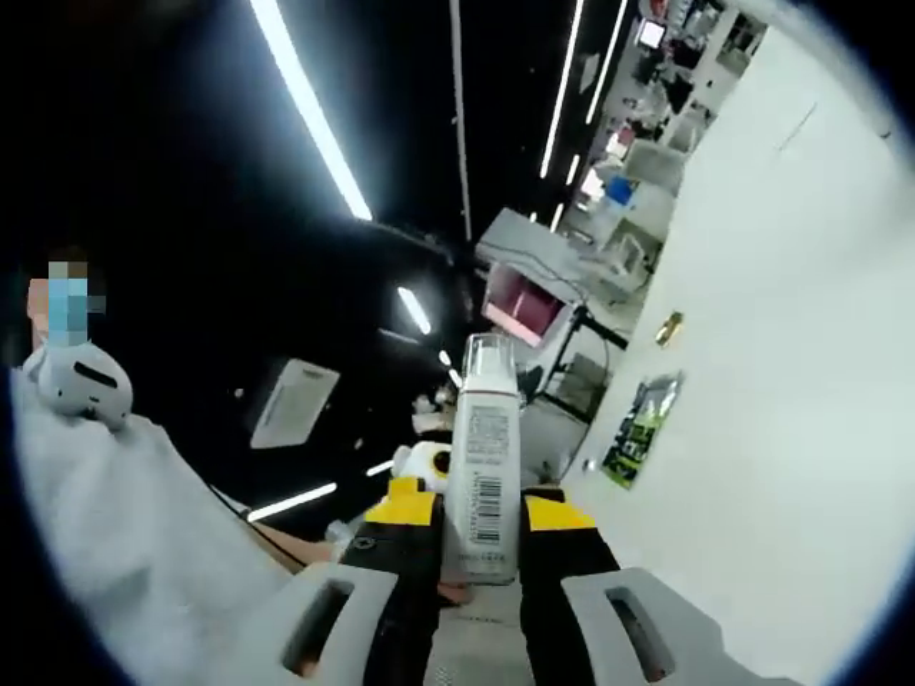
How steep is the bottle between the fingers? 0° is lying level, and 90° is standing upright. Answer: 25 degrees
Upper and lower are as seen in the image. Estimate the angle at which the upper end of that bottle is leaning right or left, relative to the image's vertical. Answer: right by 3 degrees
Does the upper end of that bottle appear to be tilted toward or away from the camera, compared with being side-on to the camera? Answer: away
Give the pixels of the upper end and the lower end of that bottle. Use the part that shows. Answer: 492,333 and 480,584
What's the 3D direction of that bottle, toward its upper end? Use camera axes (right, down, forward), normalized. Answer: x=0.10, y=-0.73, z=0.68
